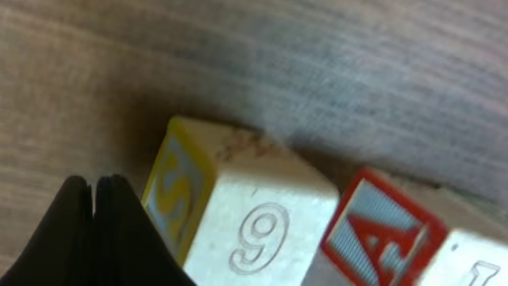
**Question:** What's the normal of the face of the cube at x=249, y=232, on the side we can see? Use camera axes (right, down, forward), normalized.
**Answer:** (0.43, 0.42, -0.80)

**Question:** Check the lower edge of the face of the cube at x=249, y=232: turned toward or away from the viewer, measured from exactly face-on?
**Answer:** away

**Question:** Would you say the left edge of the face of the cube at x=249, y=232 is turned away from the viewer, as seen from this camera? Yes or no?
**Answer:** no

